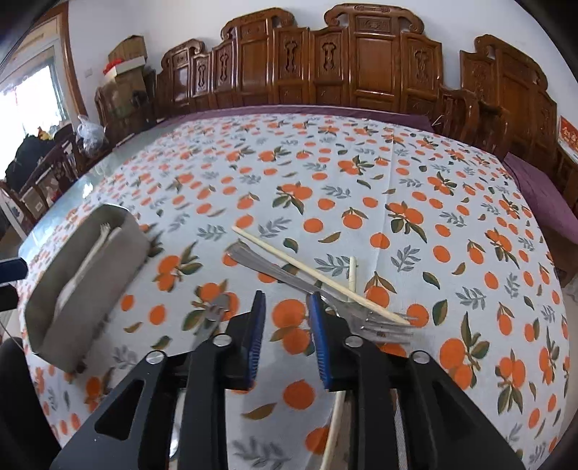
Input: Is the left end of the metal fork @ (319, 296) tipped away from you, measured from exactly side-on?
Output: yes
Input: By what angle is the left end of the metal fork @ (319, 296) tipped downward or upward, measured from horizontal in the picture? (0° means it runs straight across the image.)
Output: 29 deg up
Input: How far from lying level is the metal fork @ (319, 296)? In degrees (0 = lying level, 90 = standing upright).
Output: 0 deg
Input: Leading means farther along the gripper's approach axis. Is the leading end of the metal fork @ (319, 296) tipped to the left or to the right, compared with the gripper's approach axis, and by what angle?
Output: 55 deg left
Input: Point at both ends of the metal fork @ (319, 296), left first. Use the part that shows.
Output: (230, 244) and (409, 343)
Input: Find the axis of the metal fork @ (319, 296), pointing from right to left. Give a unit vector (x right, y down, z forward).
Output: (-0.79, -0.37, 0.49)
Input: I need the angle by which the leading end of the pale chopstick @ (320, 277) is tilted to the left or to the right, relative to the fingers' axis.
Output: 52 deg left
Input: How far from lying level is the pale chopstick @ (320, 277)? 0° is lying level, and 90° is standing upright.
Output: 1 deg
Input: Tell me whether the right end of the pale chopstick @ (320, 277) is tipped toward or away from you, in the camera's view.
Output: toward
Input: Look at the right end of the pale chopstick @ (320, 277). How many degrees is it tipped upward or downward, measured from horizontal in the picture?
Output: 29 deg down
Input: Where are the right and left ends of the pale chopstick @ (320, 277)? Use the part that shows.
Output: (408, 325) and (232, 226)
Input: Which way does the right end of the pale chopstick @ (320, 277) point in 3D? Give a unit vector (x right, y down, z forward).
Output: (0.77, 0.38, -0.51)
